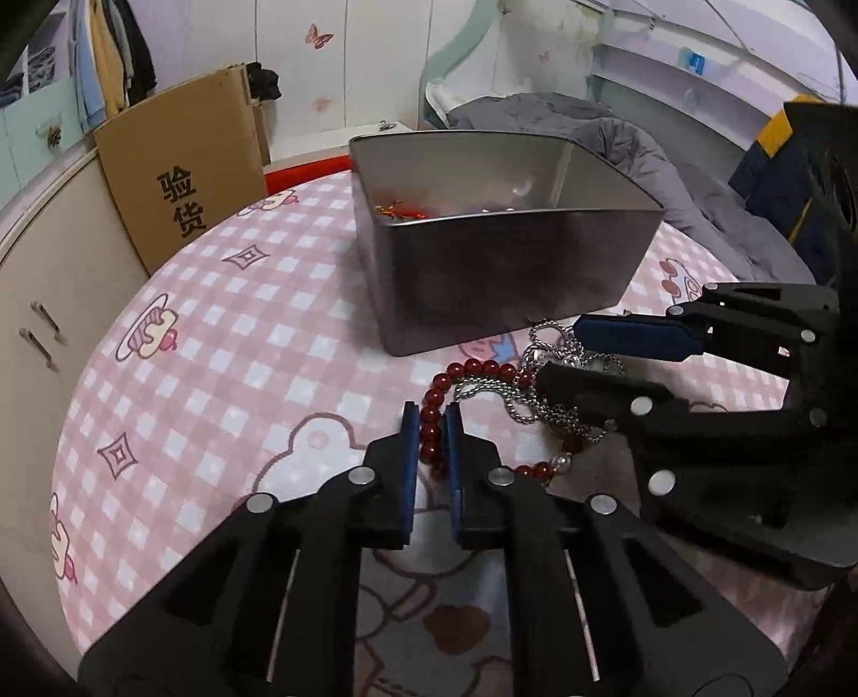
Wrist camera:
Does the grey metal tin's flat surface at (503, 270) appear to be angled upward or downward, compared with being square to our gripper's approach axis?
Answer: Downward
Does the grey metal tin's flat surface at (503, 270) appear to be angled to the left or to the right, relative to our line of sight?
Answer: To the right
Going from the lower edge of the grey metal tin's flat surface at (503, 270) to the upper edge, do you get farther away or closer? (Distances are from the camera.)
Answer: Closer
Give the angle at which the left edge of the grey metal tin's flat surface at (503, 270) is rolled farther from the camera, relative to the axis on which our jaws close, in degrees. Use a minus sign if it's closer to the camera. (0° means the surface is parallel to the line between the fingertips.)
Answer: -17
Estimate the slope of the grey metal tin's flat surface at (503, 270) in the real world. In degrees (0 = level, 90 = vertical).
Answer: 90 degrees
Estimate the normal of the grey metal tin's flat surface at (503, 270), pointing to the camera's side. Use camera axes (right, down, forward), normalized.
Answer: x=0.29, y=0.78, z=-0.55
